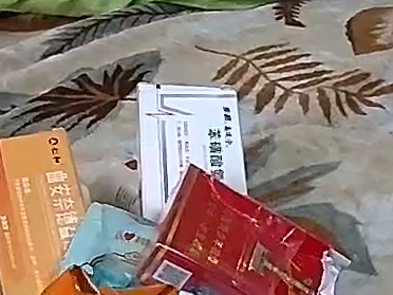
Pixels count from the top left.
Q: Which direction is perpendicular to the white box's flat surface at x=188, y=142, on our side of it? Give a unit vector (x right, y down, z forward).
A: x=0.05, y=-0.47, z=-0.88
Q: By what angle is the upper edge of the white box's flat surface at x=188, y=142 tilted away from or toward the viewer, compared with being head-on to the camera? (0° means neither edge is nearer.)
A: Away from the viewer by 29 deg.
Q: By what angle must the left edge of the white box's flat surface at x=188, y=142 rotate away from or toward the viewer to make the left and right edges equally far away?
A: Turn it away from the viewer by 3 deg.
